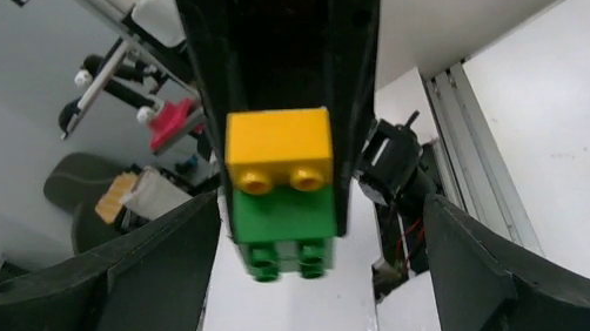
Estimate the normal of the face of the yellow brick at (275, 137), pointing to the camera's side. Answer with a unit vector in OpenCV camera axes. (-0.08, -0.54, -0.84)
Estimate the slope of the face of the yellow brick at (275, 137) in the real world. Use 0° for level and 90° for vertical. 41 degrees
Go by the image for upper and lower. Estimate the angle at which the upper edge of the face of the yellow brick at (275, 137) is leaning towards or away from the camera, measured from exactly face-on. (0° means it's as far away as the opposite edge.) 36 degrees away
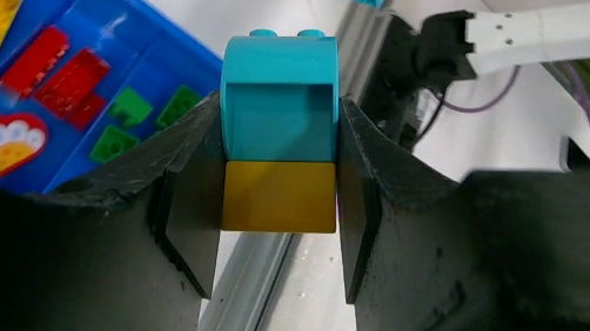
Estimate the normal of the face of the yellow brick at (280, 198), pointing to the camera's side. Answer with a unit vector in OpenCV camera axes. (-0.08, 0.13, -0.99)
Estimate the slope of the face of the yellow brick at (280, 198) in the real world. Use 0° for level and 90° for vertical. 41 degrees
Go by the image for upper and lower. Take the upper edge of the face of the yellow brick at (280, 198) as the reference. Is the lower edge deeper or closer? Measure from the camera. Deeper
